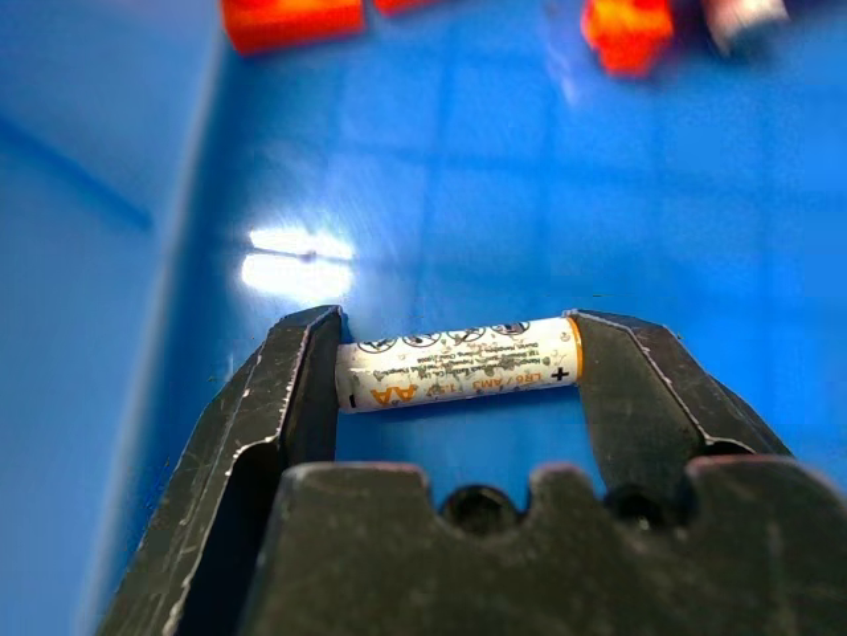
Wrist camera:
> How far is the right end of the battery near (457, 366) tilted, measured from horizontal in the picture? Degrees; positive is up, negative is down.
7
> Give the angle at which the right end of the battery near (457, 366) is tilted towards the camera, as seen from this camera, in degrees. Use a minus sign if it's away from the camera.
-8
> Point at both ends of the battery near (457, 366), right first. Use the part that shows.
(581, 351) and (336, 381)
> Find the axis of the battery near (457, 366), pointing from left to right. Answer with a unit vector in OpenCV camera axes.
x=0.99, y=-0.12, z=0.07
